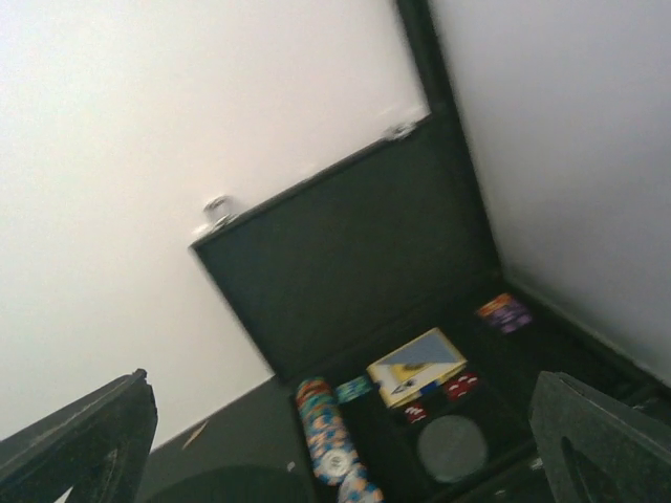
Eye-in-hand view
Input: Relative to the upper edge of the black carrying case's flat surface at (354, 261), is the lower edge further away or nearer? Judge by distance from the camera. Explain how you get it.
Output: Normal (right, down, forward): x=0.21, y=0.29, z=-0.93
Result: Further away
